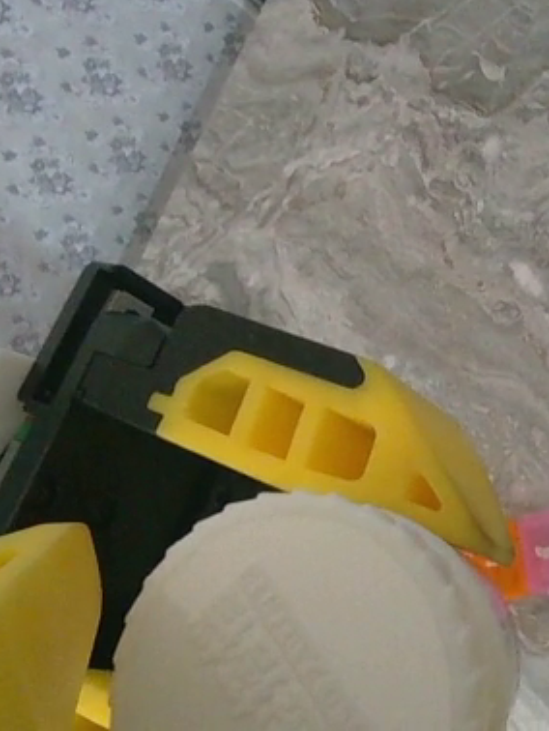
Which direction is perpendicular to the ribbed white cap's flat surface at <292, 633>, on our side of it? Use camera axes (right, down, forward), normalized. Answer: x=-0.31, y=-0.24, z=-0.92
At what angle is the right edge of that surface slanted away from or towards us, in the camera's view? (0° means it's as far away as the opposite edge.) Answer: 17° towards
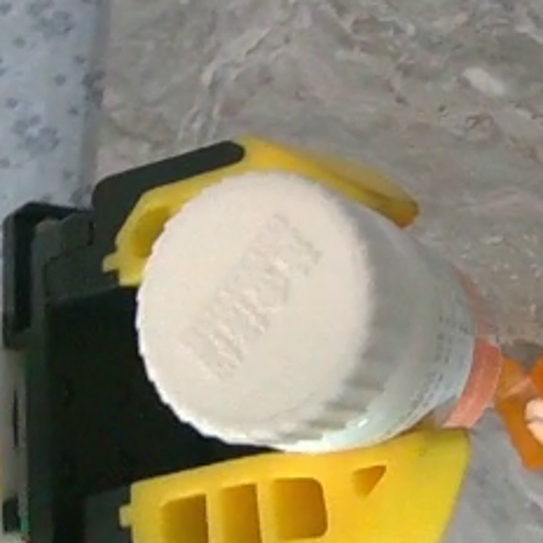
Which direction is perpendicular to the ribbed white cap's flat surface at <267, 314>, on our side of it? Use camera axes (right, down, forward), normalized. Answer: x=-0.40, y=-0.16, z=-0.90
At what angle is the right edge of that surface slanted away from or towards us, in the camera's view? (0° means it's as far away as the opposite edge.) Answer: 24° towards
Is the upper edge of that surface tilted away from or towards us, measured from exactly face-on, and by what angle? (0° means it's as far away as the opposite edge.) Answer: 8° away
